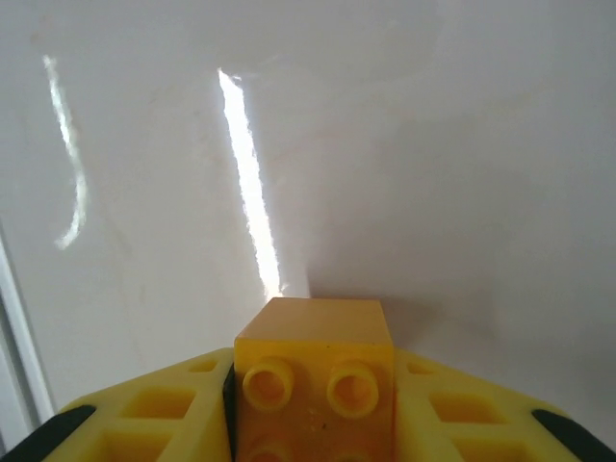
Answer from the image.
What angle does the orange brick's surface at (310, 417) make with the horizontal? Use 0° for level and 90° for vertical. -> 16 degrees.
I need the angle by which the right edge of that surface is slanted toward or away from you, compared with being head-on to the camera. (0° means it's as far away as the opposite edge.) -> Toward me by 6 degrees.
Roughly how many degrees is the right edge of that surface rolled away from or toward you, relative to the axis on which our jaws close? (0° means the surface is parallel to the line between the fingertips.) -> Toward me by 5 degrees.
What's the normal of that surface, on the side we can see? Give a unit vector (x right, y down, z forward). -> (-0.09, -0.02, -1.00)
